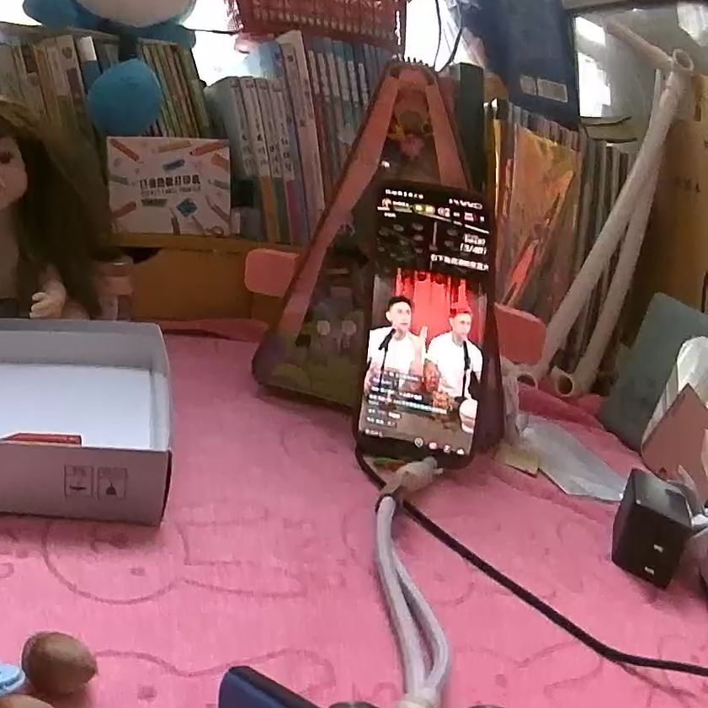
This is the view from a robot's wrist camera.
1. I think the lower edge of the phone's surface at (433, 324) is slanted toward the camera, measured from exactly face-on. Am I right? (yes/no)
Yes.
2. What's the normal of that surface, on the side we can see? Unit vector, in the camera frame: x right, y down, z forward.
[-0.07, -0.10, -0.99]
